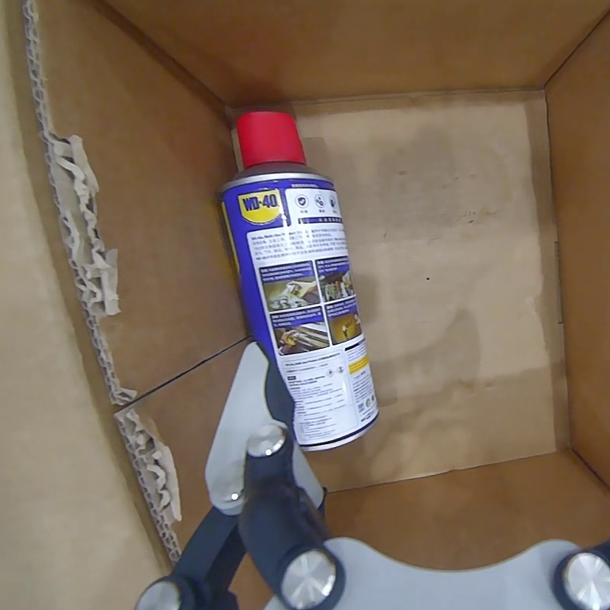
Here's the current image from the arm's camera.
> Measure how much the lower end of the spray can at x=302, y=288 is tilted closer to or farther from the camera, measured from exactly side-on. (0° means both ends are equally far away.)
Farther from the camera by 2°
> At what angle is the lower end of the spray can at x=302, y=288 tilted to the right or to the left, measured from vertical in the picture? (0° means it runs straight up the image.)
To the right by 14°
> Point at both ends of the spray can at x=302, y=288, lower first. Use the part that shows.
x=344, y=444 and x=259, y=111
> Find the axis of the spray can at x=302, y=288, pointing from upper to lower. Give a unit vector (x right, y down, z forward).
x=0.23, y=0.97, z=0.08
